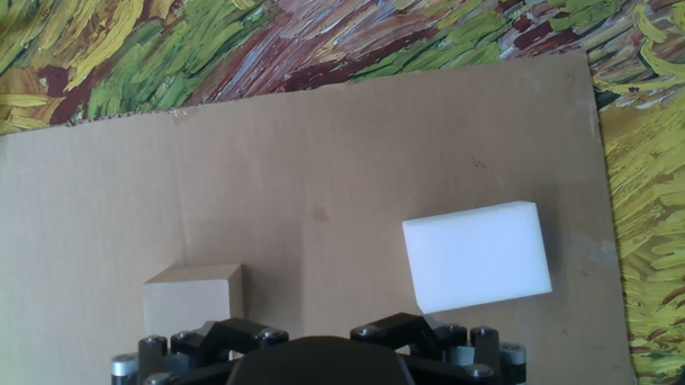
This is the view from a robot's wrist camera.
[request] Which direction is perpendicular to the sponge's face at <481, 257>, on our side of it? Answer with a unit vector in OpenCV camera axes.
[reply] [-0.03, 0.00, -1.00]
